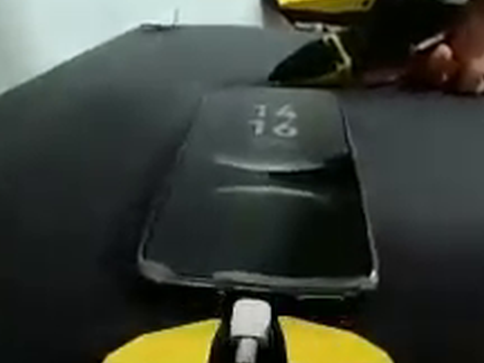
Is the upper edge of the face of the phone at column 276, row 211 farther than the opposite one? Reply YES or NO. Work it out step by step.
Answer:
Normal (right, down, forward): x=0.00, y=-0.84, z=-0.55
Result: YES
